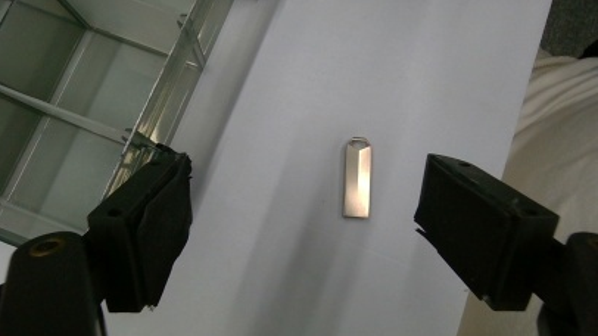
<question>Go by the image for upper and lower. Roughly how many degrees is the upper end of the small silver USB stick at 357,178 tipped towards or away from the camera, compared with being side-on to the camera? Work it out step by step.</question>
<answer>Ends: upper 357,137; lower 356,218
Axis, lower to upper (right, down, forward): (0.04, -0.99, 0.16)
Result: 8 degrees away from the camera</answer>
